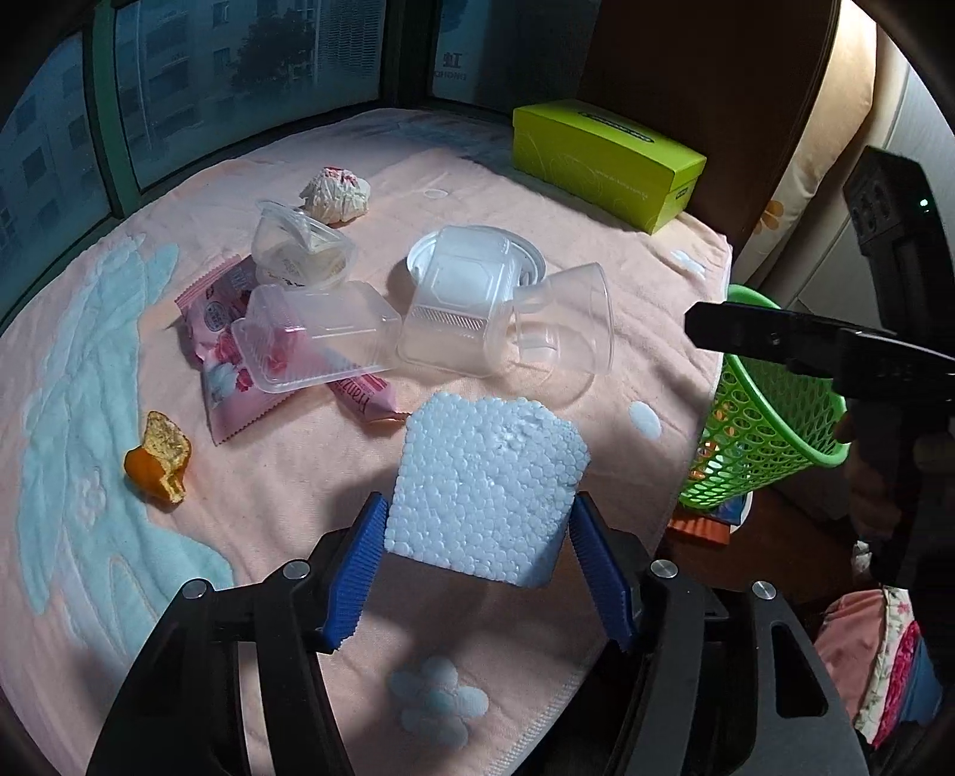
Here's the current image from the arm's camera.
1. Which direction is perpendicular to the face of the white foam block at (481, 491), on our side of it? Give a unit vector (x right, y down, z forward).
(-0.02, -0.45, -0.89)
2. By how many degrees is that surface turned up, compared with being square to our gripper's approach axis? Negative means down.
39
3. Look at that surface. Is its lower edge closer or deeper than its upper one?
closer
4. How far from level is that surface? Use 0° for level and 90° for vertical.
12°
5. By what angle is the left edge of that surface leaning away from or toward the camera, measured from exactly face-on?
0°
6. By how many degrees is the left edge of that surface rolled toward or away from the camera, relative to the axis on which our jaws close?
away by 2°
